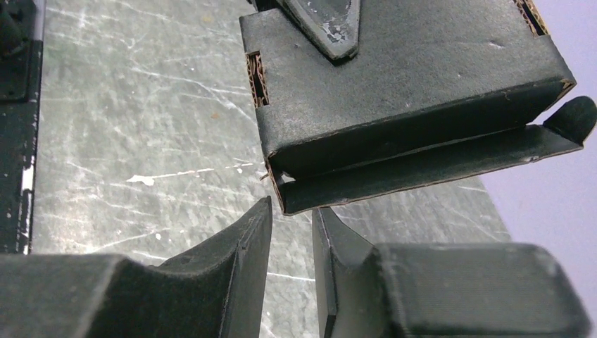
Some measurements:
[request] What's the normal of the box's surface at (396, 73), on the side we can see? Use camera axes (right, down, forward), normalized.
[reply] (-0.15, -0.31, -0.94)
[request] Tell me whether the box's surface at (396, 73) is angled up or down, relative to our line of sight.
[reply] Up.
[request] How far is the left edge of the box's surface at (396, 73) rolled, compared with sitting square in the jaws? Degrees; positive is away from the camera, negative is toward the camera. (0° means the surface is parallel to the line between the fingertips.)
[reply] 7
